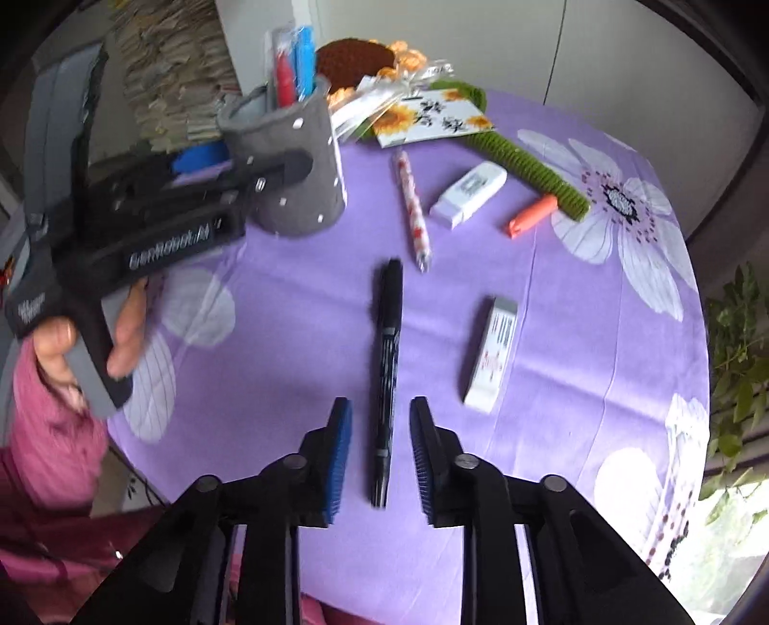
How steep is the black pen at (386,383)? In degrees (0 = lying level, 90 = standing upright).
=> 1 degree
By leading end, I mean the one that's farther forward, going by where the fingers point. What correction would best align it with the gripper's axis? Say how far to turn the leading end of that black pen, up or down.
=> Turn it down by 52 degrees
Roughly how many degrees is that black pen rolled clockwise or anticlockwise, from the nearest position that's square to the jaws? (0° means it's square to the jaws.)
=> Clockwise by 4 degrees
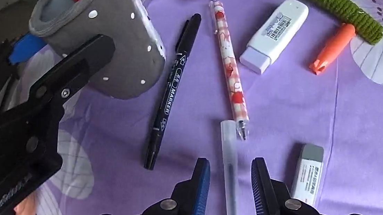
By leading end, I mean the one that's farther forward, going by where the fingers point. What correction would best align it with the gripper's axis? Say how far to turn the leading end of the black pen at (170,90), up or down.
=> Turn it down by 55 degrees
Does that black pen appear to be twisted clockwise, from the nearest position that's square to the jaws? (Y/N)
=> Y
